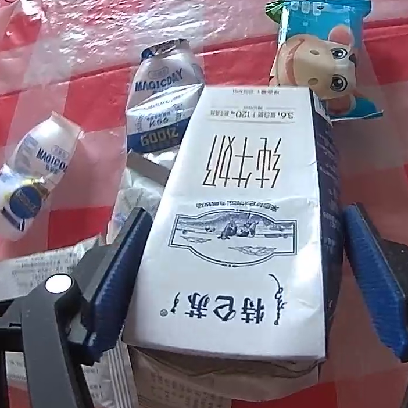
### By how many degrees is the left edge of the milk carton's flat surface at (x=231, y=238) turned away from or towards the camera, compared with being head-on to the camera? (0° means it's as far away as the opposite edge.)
away from the camera by 7°

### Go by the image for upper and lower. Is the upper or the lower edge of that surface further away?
the upper edge

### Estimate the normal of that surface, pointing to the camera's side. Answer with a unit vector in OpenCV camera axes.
(-0.17, -0.54, -0.83)

